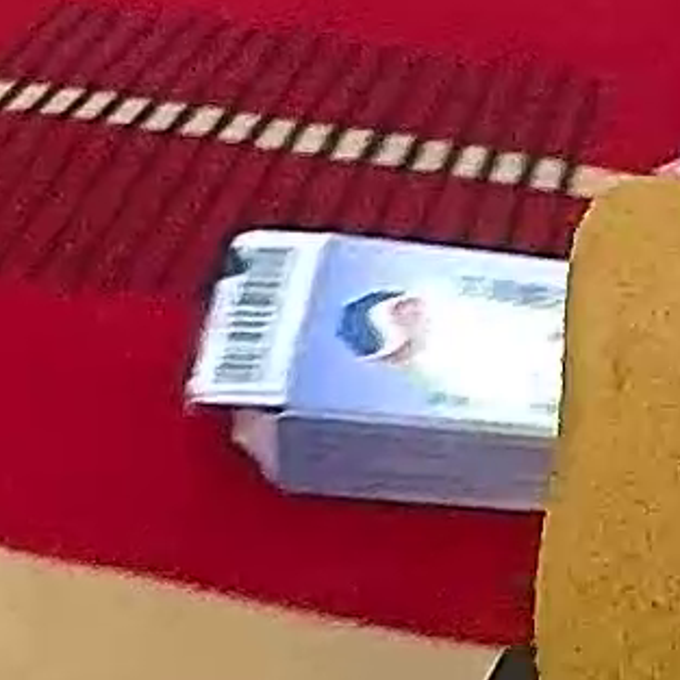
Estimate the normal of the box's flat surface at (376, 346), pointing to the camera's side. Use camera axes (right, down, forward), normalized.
[-0.03, -0.72, -0.69]
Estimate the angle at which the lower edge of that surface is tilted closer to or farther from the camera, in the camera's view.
46° closer
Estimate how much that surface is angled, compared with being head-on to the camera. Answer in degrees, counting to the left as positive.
1
